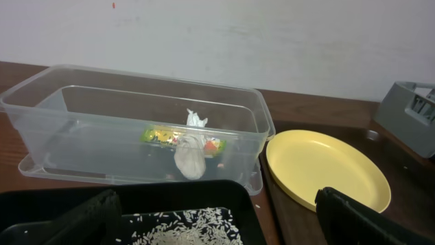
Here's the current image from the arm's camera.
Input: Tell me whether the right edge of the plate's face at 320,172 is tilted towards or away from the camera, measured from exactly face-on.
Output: away
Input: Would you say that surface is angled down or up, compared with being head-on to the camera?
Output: up
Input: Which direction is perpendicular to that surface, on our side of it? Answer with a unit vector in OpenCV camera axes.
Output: [0.13, -0.83, -0.54]
